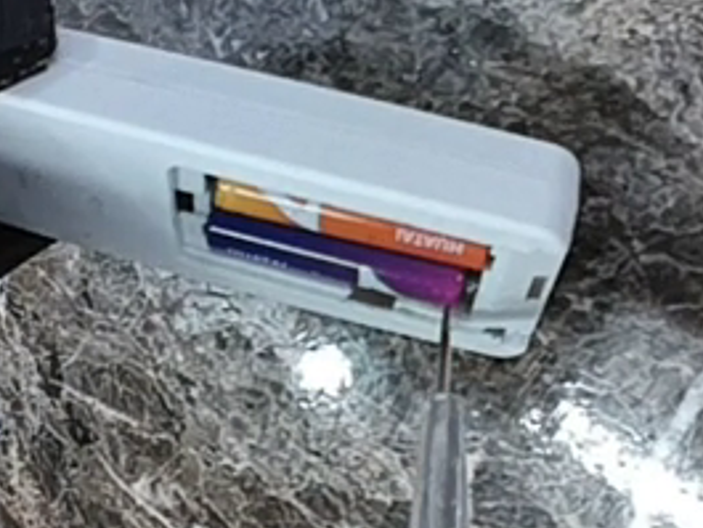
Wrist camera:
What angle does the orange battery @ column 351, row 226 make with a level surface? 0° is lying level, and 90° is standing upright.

27°

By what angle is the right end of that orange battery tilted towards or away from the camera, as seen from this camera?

towards by 5°

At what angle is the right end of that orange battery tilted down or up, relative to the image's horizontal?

down by 14°

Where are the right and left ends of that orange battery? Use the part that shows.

column 489, row 259 and column 214, row 193

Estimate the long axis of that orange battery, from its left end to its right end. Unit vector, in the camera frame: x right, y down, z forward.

x=0.97, y=0.24, z=-0.08

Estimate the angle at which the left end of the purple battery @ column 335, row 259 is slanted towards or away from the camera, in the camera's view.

away by 7°

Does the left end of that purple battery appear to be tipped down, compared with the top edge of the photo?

no

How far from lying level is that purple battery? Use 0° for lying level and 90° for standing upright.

25°

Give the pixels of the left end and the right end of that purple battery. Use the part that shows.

column 205, row 228 and column 466, row 288

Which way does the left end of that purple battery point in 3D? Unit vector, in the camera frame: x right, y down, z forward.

x=-0.97, y=-0.22, z=0.10

